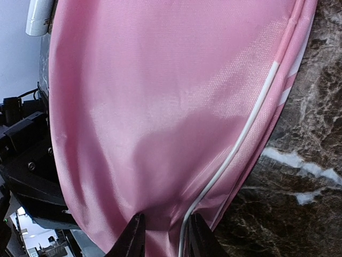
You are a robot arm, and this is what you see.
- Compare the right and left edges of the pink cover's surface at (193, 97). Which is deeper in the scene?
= The left edge.
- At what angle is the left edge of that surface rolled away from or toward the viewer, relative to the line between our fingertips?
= Away from the viewer by 27°.
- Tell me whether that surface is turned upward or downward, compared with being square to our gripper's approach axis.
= Upward.
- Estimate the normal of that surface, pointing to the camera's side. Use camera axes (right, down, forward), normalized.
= x=-0.44, y=0.19, z=-0.88
